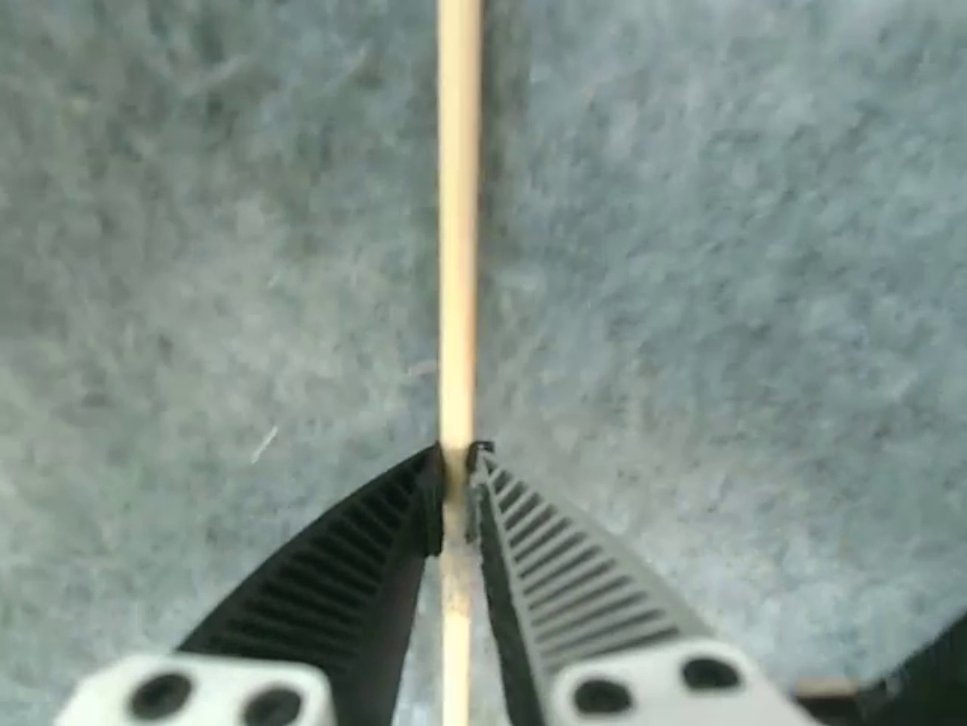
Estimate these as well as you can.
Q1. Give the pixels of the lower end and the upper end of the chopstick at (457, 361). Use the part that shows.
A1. (452, 725) and (461, 0)

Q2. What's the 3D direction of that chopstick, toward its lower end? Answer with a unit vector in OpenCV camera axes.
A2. x=-0.03, y=0.90, z=0.44

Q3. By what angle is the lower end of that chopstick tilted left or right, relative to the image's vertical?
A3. 1° left.

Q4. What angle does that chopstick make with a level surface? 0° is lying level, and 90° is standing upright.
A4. 2°.

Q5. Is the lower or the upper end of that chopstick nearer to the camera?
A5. The upper end.

